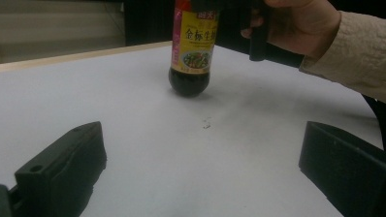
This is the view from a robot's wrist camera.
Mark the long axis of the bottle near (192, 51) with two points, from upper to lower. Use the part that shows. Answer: (197, 1) and (187, 95)
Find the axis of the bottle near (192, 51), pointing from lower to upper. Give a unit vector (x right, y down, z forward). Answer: x=0.11, y=-0.86, z=-0.50
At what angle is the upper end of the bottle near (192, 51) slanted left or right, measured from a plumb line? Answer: Left by 2°.
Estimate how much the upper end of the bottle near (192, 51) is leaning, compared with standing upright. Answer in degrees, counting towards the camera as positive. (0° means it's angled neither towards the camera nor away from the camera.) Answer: 1
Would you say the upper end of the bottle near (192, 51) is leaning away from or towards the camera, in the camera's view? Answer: Towards.
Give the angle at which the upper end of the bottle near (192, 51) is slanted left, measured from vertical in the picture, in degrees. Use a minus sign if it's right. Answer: -6
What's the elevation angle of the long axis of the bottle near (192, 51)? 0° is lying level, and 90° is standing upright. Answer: 87°.
